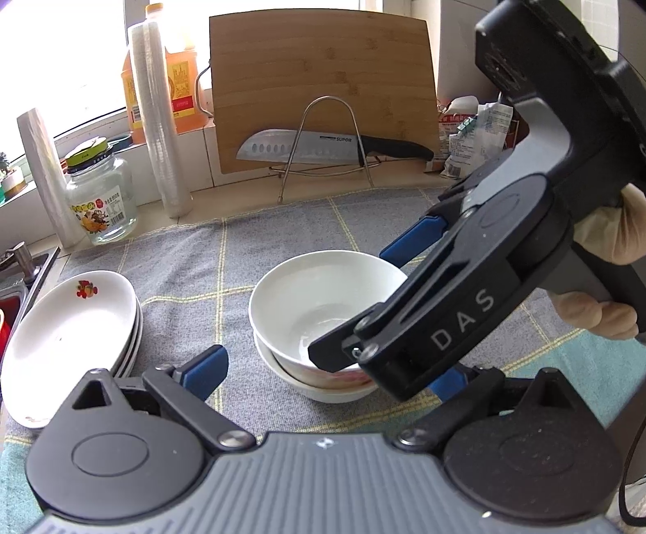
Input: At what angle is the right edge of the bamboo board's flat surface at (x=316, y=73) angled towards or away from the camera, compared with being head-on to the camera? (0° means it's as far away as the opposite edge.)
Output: 14° away
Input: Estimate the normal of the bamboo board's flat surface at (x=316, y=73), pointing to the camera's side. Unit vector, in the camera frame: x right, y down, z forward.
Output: x=0.25, y=0.33, z=-0.91
